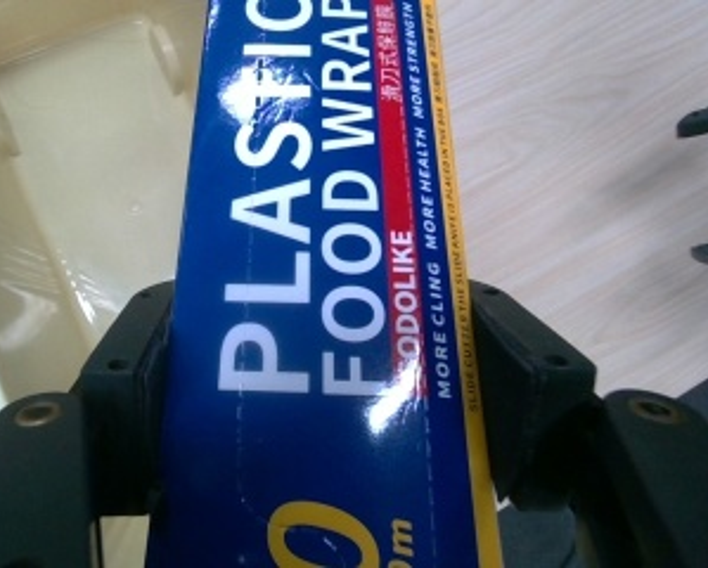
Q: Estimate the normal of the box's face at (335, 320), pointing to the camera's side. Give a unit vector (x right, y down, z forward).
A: [0.14, -0.37, -0.92]
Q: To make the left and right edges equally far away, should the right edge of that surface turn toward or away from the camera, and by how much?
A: turn it toward the camera by 6°
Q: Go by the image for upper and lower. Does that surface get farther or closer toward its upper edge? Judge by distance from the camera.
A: farther
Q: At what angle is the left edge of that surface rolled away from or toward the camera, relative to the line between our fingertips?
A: away from the camera by 1°
